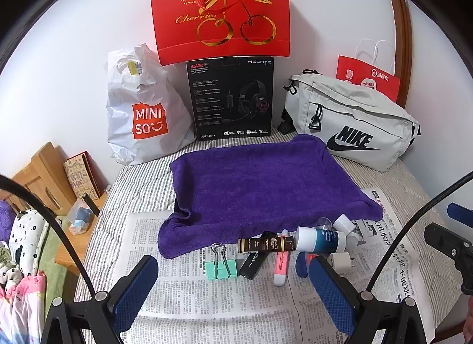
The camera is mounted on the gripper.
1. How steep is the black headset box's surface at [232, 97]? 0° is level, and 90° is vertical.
89°.
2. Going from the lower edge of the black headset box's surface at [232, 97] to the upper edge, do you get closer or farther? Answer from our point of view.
Closer.
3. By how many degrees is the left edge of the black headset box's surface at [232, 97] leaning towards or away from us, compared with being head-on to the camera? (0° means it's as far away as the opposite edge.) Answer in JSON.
{"direction": "towards", "degrees": 4}
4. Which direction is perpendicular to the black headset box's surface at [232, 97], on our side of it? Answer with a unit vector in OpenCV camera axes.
[0.09, 0.62, -0.78]
